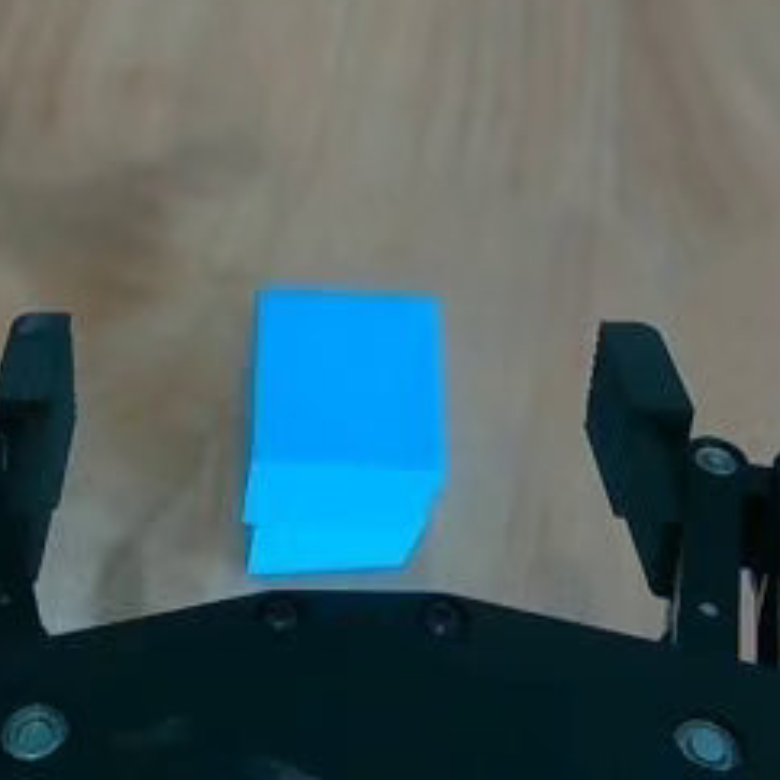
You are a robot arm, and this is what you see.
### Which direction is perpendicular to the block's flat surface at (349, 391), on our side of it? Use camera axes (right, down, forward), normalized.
(0.13, -0.37, -0.92)

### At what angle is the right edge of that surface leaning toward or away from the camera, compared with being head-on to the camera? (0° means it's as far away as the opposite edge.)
away from the camera by 6 degrees

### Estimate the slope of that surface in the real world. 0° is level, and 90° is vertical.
0 degrees

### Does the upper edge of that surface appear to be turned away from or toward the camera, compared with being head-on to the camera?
away from the camera

